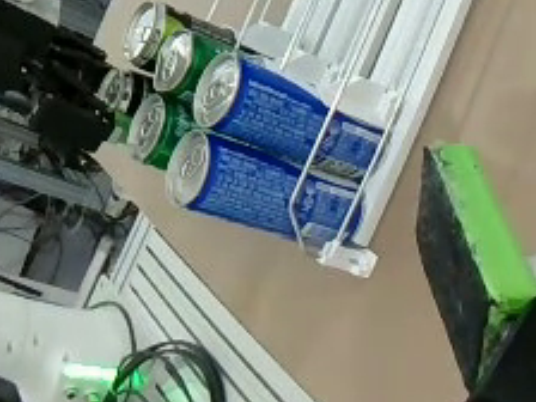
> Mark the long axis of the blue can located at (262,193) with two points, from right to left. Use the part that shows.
(356,223) and (169,161)
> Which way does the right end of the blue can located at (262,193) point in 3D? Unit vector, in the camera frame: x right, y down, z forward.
[0.82, 0.27, 0.50]
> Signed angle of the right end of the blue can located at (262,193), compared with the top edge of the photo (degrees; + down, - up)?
18
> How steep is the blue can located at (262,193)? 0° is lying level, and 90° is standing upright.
87°.
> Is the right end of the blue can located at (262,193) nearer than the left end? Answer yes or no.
No.
